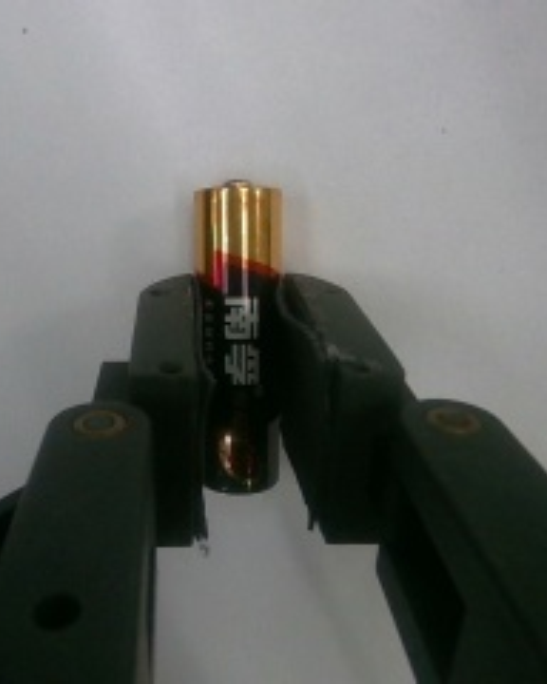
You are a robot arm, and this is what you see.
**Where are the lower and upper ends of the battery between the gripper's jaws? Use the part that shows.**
<245, 491> and <233, 180>

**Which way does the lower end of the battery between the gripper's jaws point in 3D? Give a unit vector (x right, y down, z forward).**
[0.03, 0.99, 0.13]

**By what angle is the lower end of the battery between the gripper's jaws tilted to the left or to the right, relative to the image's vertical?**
Right by 2°.

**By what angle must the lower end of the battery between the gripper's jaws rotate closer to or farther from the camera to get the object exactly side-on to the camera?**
Turn it closer to the camera by 7°.

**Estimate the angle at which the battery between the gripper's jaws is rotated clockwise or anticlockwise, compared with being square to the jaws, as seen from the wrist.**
Anticlockwise by 3°.

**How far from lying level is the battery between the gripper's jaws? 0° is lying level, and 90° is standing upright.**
1°.

